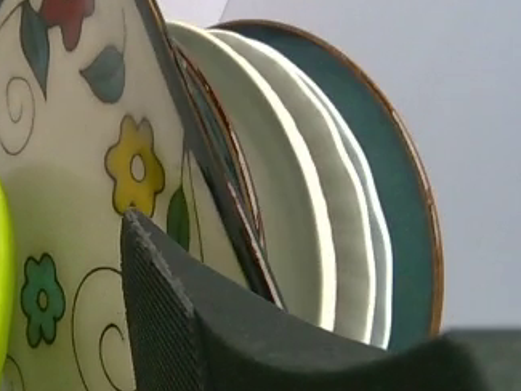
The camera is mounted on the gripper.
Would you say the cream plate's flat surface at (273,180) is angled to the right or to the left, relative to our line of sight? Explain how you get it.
Normal (right, down, forward): x=-0.63, y=0.01, z=-0.78
Result: To the left.
